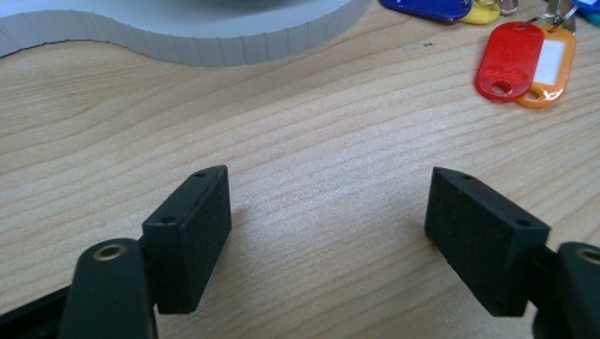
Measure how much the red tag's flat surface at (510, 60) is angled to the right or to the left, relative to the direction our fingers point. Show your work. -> Normal (right, down, forward): (-0.17, -0.41, -0.89)
Fingers: (0.00, -0.32, 0.95)
Result: Left by 13°
